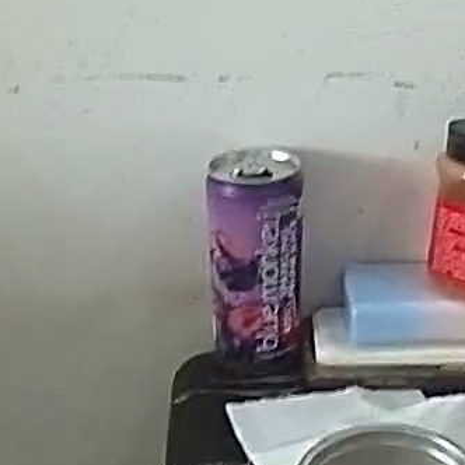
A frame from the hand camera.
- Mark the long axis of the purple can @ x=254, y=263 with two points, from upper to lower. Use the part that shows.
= x=253, y=147 and x=256, y=379
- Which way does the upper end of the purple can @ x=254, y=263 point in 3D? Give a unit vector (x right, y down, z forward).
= (-0.03, -0.91, -0.42)
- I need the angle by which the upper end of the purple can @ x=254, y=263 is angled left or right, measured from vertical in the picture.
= Left by 1°
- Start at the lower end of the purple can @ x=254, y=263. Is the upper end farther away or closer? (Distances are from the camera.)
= Closer
